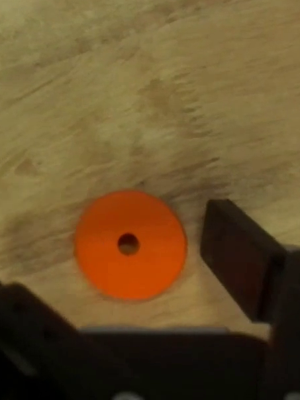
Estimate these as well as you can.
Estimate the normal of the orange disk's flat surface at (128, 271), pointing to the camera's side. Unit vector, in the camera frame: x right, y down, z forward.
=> (0.13, 0.00, -0.99)
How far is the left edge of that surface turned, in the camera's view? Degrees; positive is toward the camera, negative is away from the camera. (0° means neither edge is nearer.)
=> 5
